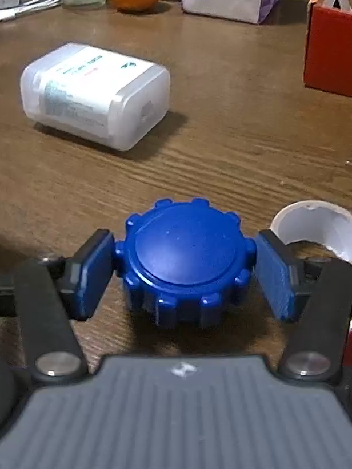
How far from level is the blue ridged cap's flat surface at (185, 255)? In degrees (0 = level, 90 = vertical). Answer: 10 degrees.
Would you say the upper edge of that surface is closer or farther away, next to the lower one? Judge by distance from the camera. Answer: Farther away.
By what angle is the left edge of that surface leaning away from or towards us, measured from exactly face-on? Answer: Towards by 4 degrees.
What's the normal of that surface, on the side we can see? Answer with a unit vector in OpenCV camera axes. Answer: [0.04, -0.56, -0.83]
